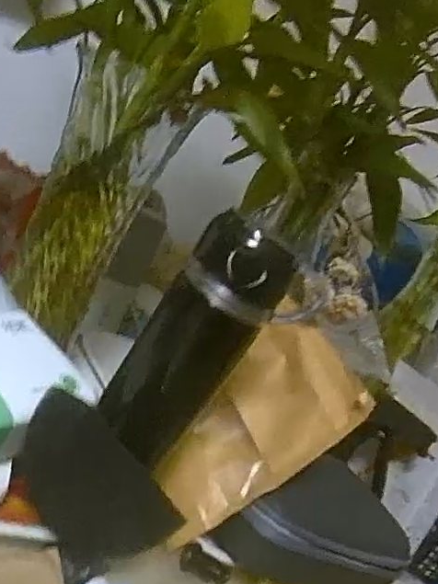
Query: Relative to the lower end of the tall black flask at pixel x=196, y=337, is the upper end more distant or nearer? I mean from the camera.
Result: Nearer
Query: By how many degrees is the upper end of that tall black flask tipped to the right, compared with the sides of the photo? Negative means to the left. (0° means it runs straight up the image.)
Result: 35
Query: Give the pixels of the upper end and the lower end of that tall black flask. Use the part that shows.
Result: x=269, y=227 and x=118, y=446
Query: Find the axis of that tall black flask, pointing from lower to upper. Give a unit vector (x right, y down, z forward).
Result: (0.56, -0.79, -0.25)
